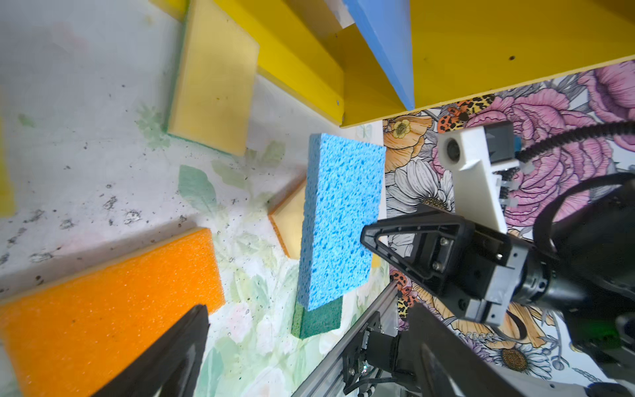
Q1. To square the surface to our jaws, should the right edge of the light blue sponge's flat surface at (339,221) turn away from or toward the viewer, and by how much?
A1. Turn it toward the viewer by 38°.

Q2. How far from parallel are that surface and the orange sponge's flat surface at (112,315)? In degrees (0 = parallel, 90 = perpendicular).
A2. 20°.

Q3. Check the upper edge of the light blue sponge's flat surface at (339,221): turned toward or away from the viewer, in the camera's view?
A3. Toward.

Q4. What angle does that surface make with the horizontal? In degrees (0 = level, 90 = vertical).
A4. 20°.

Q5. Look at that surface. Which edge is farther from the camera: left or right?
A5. Right.

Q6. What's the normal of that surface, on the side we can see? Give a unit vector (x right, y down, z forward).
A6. [0.65, 0.17, -0.74]

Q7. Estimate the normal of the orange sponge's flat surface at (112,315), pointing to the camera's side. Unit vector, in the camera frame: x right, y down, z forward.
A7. [0.84, -0.04, -0.55]

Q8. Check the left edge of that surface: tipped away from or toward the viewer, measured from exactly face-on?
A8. Toward.

